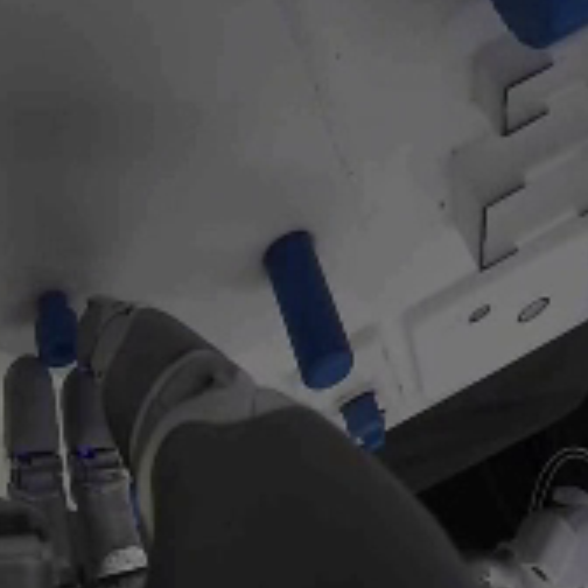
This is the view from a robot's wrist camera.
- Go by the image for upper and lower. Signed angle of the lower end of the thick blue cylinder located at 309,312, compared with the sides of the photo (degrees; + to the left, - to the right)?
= -20
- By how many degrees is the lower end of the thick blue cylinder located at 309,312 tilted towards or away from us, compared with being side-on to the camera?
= towards by 25 degrees
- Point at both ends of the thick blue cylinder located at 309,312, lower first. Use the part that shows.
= 335,384 and 282,240
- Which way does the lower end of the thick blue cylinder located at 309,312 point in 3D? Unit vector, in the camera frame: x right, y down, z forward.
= [0.37, 0.81, -0.45]
